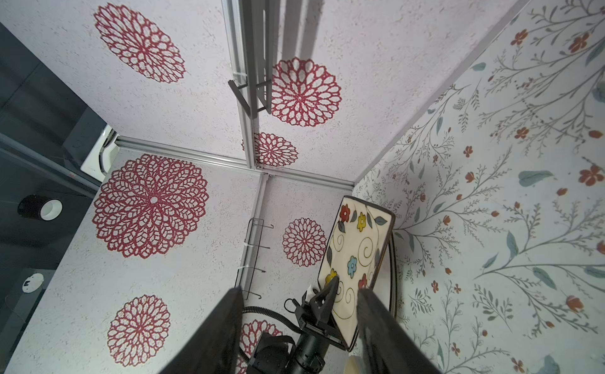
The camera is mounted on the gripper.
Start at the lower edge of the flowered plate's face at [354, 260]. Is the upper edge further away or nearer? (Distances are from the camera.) Further away.
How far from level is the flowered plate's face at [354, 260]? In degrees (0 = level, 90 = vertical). 10 degrees.
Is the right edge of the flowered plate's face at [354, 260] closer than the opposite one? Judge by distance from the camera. Yes.
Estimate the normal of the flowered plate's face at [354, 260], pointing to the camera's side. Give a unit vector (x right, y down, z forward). [-0.93, -0.30, -0.19]
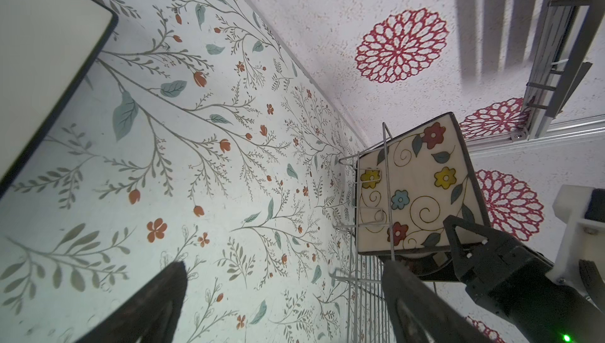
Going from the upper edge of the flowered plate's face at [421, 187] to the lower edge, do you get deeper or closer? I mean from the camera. Closer.
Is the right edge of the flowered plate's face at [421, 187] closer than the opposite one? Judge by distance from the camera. Yes.
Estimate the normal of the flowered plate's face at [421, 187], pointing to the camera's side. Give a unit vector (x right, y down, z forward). [-0.78, -0.41, -0.47]
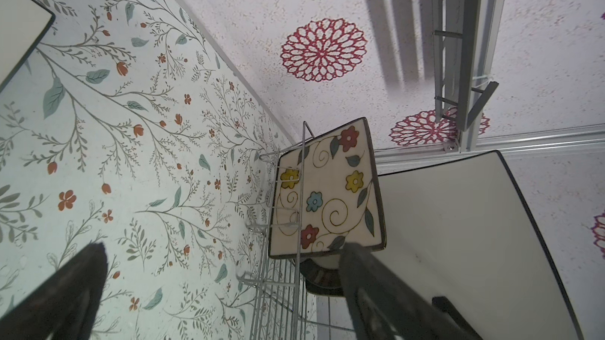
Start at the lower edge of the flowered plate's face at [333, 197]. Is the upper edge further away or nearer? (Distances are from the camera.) Further away.
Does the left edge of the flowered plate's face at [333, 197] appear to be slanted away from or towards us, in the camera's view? Away.
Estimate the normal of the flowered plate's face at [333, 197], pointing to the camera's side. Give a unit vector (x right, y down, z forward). [-0.62, -0.45, -0.65]
